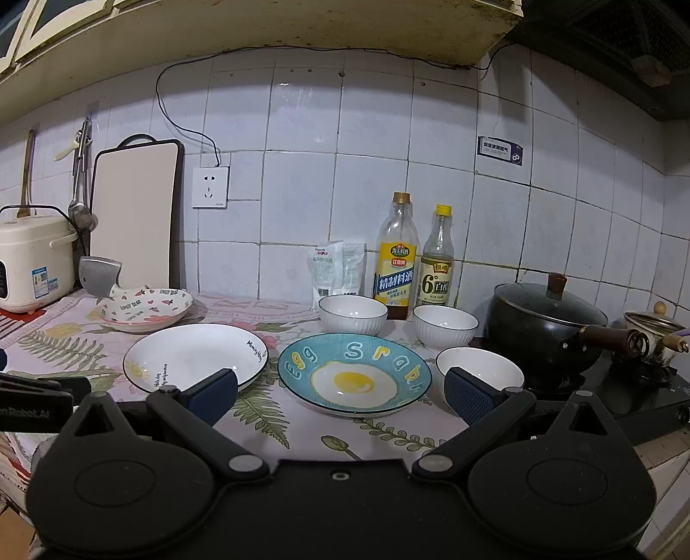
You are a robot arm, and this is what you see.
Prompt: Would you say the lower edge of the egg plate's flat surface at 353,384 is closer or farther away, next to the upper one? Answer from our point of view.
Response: closer

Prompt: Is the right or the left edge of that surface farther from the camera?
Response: the right edge

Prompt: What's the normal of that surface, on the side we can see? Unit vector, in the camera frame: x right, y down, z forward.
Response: x=0.07, y=-0.96, z=-0.27

